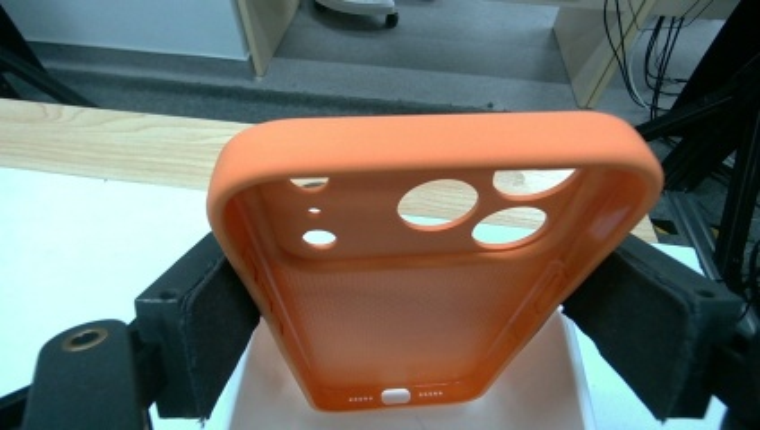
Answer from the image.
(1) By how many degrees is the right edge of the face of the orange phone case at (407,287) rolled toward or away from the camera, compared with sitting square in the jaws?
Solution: Away by 3°.
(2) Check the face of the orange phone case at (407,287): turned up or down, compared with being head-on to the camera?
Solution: Down.
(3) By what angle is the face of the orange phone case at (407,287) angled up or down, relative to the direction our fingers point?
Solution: Down by 30°.
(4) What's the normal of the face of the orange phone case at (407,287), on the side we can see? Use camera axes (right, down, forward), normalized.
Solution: (0.05, 0.74, -0.67)
